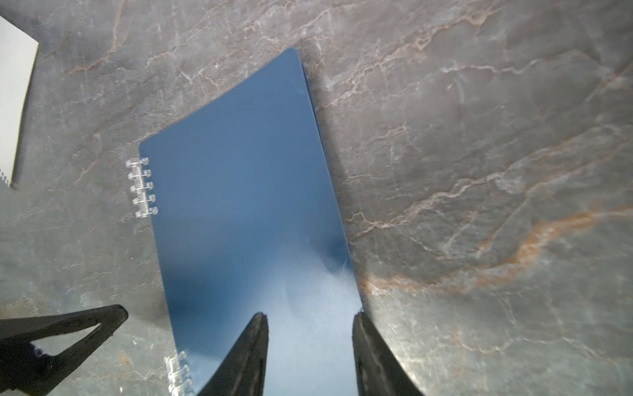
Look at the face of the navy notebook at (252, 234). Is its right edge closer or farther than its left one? closer
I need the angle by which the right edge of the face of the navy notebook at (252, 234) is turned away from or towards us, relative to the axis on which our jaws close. towards by 21°
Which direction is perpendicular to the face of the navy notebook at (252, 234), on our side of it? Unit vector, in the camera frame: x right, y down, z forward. [-0.33, 0.04, -0.94]
